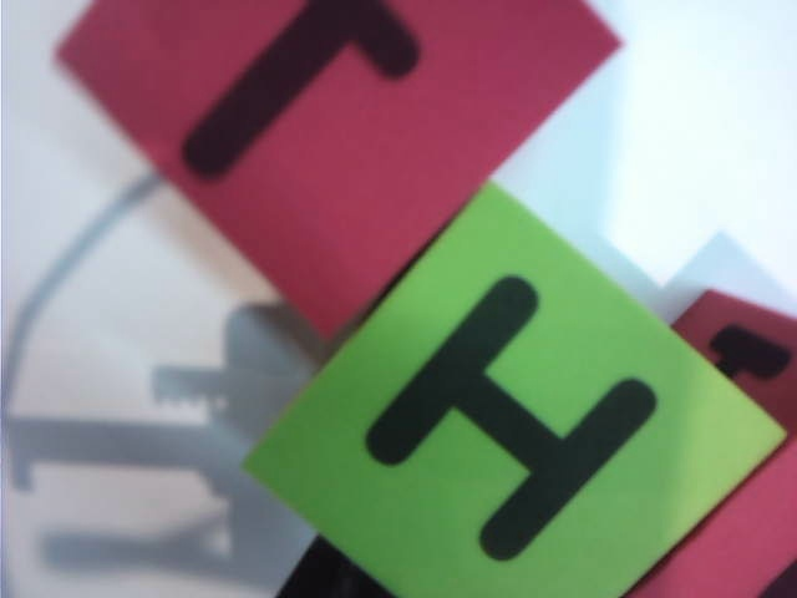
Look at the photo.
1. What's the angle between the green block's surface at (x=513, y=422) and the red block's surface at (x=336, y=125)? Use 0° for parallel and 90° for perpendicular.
2°.
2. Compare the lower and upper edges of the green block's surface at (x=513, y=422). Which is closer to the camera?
Upper.
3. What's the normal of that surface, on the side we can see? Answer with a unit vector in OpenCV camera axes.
[-0.05, 0.16, -0.99]
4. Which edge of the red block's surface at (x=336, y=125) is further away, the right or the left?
Left.
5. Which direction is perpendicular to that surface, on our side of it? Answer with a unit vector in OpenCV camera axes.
[-0.08, 0.16, -0.98]
